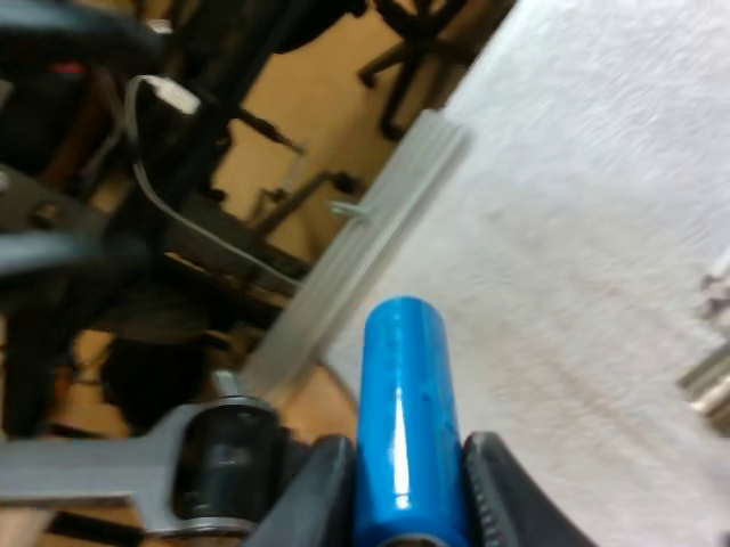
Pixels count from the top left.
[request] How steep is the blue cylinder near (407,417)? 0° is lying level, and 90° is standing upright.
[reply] 20°
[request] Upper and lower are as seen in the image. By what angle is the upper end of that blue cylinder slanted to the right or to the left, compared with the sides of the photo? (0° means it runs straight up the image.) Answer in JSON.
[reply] {"direction": "none", "degrees": 0}
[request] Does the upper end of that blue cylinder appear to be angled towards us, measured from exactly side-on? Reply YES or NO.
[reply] NO
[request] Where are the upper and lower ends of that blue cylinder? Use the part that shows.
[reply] (406,297) and (408,546)
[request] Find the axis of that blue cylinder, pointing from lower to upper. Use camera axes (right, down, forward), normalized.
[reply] (0.05, -0.46, 0.89)
